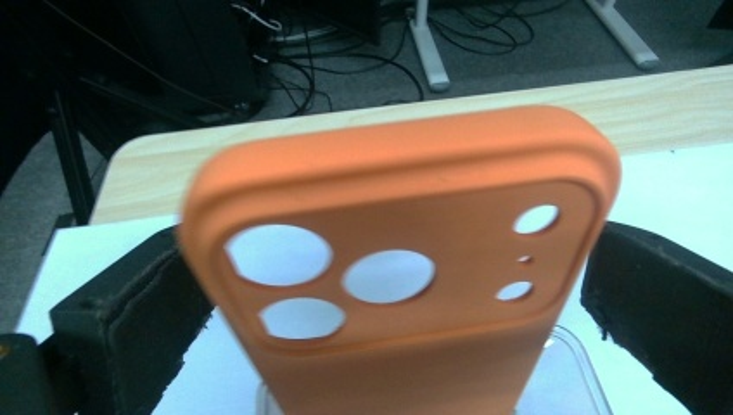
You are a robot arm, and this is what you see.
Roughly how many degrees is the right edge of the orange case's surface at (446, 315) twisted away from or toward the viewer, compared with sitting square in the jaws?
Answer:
Away by 7 deg.
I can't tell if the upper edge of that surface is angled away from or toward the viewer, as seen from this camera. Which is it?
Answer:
Toward.
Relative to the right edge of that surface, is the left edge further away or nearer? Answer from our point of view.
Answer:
Nearer.
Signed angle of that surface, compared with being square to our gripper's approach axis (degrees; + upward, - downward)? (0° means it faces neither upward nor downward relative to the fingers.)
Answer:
-23
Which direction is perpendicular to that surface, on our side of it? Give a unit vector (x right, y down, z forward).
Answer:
x=0.12, y=0.64, z=-0.76
